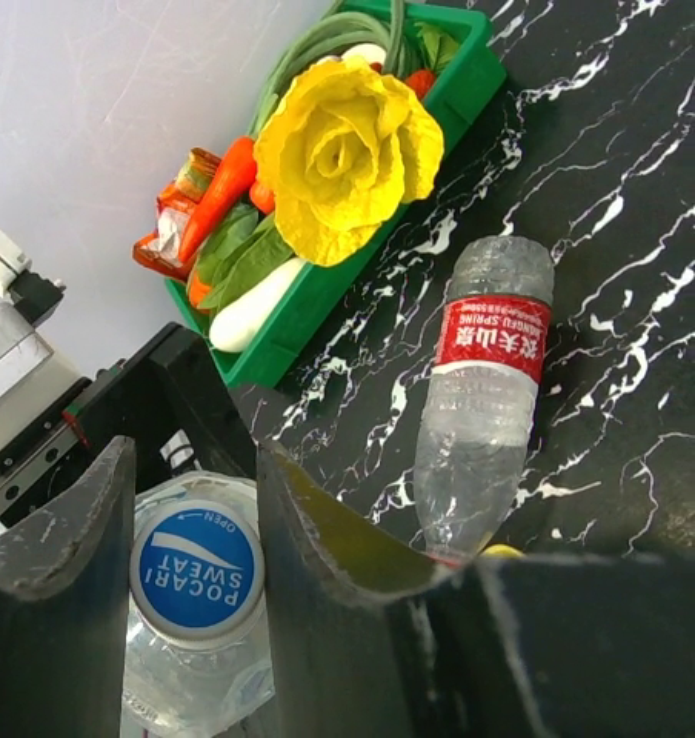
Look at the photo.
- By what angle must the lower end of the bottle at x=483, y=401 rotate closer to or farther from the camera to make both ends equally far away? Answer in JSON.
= {"turn": "farther", "degrees": 8}
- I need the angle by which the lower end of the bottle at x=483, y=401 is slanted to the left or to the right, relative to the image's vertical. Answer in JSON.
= {"direction": "left", "degrees": 10}
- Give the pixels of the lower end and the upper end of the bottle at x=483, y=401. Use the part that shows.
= x=453, y=564 and x=511, y=236
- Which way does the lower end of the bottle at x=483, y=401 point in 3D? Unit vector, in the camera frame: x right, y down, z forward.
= x=-0.19, y=0.97, z=-0.14
